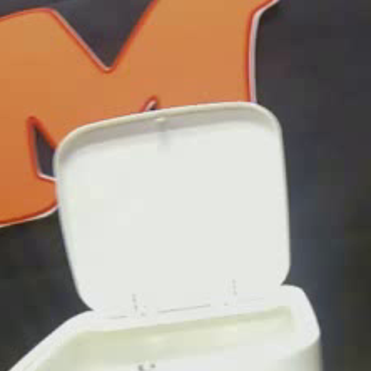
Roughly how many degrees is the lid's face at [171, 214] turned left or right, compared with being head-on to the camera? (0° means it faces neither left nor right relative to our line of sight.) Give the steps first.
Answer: Normal (right, down, forward): (-0.10, 0.03, -0.99)
Result: 7 deg left.
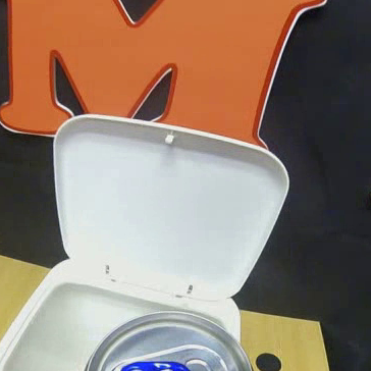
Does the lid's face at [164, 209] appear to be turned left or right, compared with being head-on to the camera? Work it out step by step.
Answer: Normal (right, down, forward): (-0.17, 0.51, -0.84)
Result: Left.
